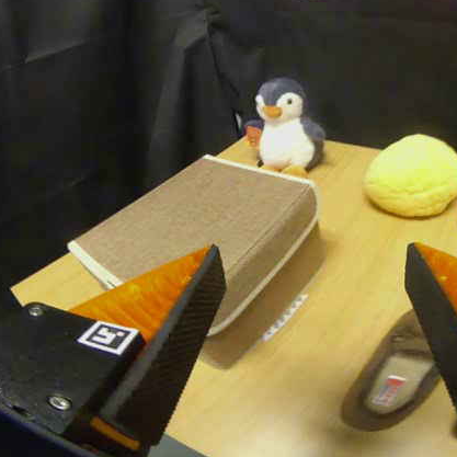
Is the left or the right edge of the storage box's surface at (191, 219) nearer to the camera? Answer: right
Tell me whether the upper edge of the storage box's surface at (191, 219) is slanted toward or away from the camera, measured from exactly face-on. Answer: away
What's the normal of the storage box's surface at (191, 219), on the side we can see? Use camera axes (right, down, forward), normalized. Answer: x=-0.23, y=-0.70, z=-0.68
